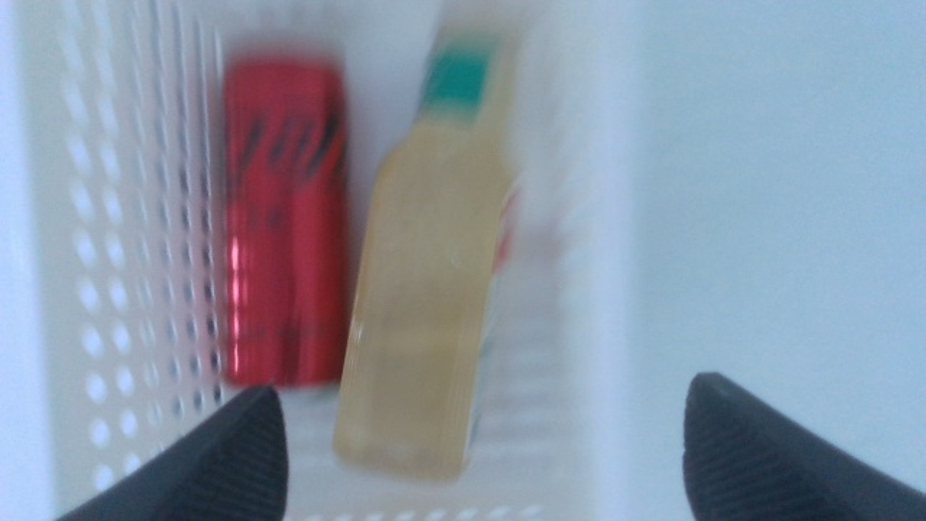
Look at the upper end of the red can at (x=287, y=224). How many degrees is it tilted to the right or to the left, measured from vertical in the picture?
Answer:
0°
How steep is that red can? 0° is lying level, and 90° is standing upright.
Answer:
0°
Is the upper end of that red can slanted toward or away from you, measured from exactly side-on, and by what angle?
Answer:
Away from me by 3°
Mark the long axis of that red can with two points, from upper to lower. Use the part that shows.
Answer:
(x=288, y=55) and (x=285, y=387)
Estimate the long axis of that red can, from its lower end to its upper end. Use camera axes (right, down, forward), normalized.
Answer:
x=0.01, y=-1.00, z=-0.01
